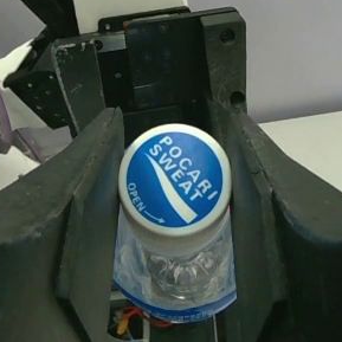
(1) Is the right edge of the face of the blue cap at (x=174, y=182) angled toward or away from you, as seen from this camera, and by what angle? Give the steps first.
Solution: Normal (right, down, forward): (-0.05, -0.14, -0.99)
Result: Toward me by 2 degrees.
